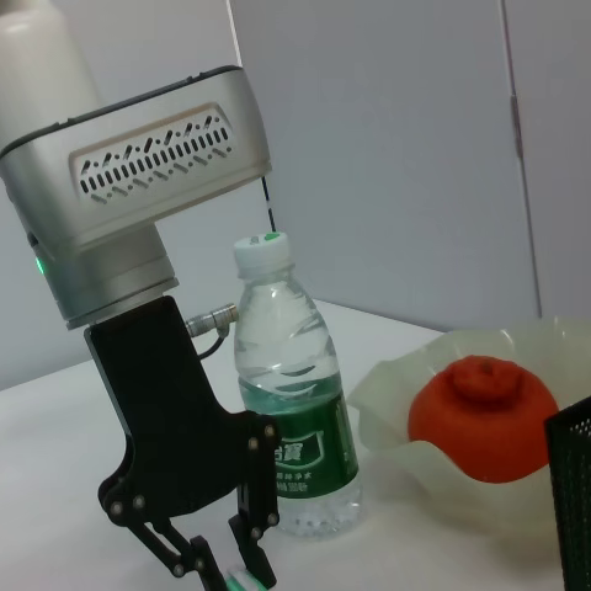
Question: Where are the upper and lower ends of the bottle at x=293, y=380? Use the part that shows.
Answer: x=252, y=236 and x=337, y=534

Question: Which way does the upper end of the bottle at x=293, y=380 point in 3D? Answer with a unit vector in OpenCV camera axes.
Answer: x=-0.26, y=-0.95, z=-0.15

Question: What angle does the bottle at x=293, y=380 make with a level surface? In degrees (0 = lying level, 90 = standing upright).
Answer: 82°

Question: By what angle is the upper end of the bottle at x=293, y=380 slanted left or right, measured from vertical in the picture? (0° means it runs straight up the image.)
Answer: left by 16°

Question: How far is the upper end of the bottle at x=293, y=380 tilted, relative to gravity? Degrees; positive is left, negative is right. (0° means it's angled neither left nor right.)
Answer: 4

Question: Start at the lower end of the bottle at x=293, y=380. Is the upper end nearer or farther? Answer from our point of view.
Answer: nearer

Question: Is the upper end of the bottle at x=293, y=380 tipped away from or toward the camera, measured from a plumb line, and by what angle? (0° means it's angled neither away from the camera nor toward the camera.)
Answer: away by 7°

